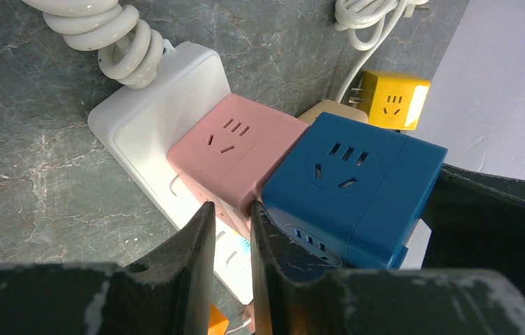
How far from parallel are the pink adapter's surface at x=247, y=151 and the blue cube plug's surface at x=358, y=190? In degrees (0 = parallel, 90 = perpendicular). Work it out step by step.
Normal (right, down, forward): (-0.21, -0.55, -0.81)
Other normal: (-0.19, -0.56, -0.81)
Result: 1°
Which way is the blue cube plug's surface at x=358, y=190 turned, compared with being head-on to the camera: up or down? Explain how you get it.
Normal (right, down, forward): (-0.19, -0.56, -0.81)
Result: Up
